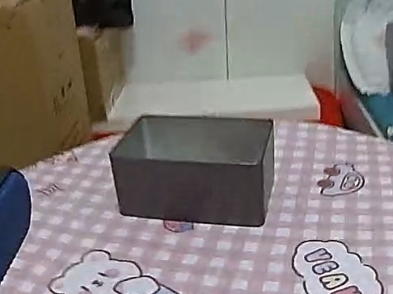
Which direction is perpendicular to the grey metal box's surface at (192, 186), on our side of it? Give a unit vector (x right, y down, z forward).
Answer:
x=-0.24, y=0.44, z=-0.86
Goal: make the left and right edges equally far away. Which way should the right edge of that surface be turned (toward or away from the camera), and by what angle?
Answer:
Turn it 17 degrees away from the camera
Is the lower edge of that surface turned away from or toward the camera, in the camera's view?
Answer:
Away
